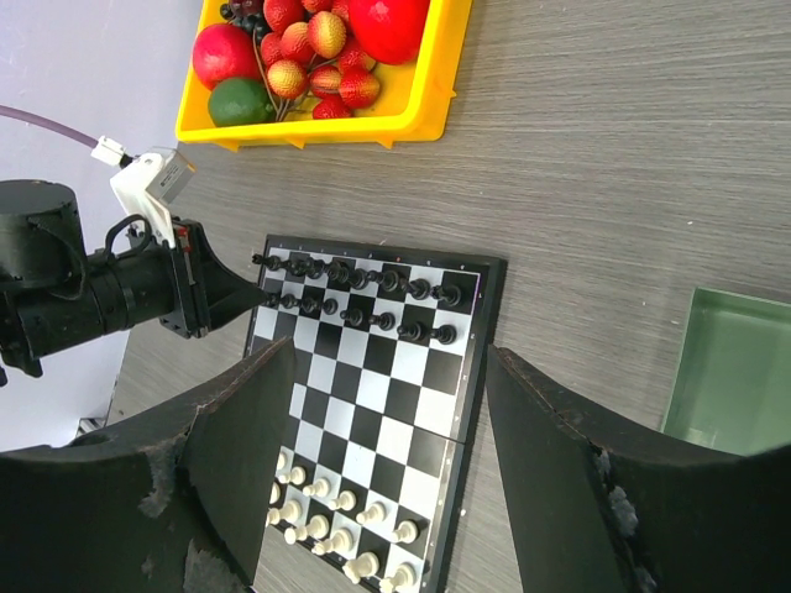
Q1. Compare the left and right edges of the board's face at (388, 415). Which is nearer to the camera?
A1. right

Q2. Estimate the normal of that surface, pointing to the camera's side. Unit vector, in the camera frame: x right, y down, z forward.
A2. x=-0.58, y=-0.13, z=-0.80

